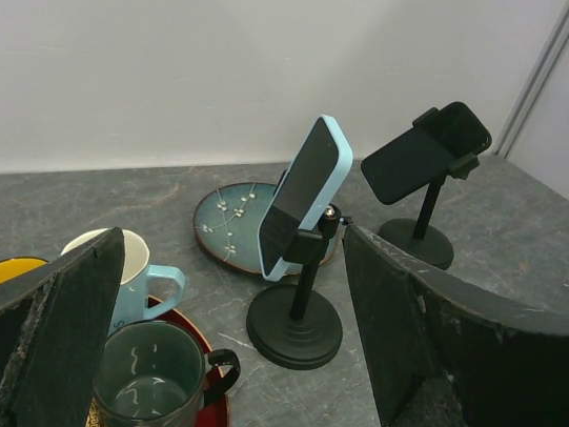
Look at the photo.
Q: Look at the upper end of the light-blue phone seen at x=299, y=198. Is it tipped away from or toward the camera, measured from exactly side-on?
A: Toward.
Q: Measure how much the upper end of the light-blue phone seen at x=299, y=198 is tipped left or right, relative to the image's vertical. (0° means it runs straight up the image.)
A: 30° right.
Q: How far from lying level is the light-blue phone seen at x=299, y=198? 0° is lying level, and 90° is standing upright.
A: 74°.
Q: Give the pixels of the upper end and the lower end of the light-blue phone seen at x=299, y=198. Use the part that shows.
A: x=343, y=122 and x=255, y=273
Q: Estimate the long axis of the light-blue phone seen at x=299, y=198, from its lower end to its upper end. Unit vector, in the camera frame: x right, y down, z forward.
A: (0.43, -0.74, -0.52)
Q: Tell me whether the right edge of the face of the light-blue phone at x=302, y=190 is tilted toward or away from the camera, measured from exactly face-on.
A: Toward.
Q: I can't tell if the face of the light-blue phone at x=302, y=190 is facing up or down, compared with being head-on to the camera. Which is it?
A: Up.
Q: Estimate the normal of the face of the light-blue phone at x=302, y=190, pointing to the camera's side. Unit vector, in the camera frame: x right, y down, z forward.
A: (-0.90, -0.29, -0.32)
